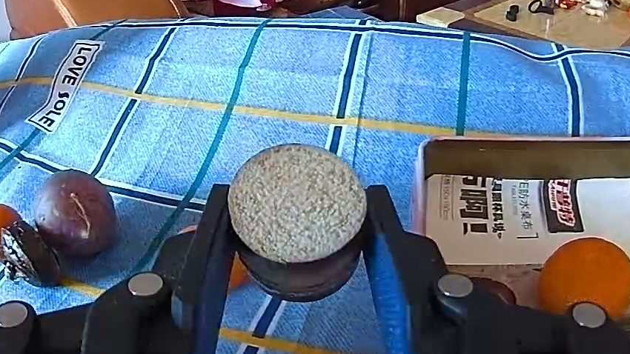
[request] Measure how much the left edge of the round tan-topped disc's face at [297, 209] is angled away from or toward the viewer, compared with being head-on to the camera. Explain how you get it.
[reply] Normal (right, down, forward): [-0.04, -0.49, -0.87]
Result: Away from the viewer by 5 deg
